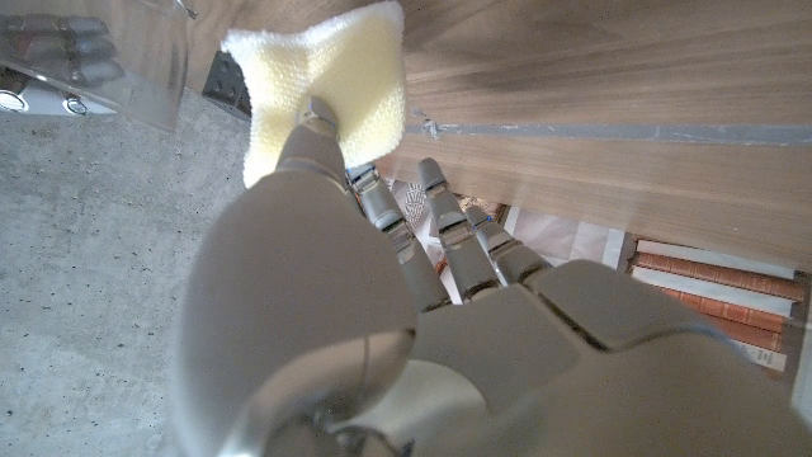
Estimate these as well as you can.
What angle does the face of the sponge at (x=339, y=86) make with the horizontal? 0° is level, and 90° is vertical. 64°
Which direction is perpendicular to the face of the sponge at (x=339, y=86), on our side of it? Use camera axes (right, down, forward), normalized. x=0.12, y=0.50, z=-0.86
